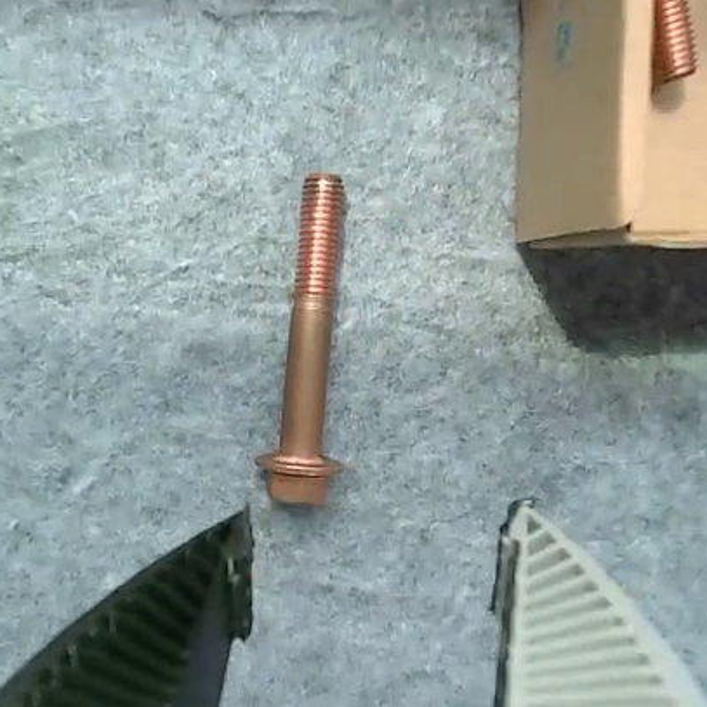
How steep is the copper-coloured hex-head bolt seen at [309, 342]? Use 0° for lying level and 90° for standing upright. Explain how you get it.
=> Ends: upper [323, 173]; lower [296, 504]
Axis, lower to upper (right, down, forward): x=0.08, y=-1.00, z=-0.03
Up: x=0.13, y=0.09, z=-0.99
Result: 3 degrees
